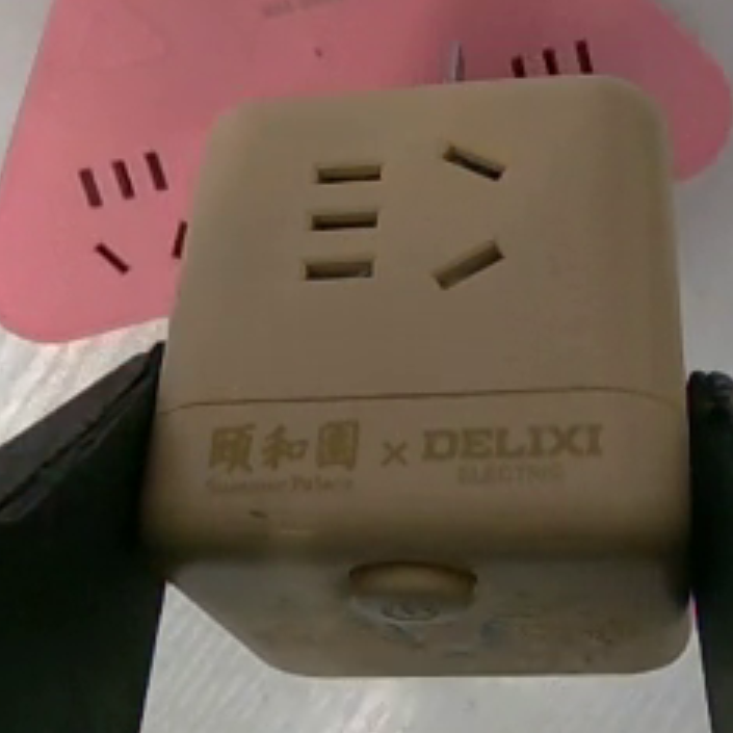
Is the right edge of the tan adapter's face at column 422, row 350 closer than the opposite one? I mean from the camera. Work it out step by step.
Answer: Normal (right, down, forward): x=-0.20, y=-0.47, z=-0.86
Result: yep
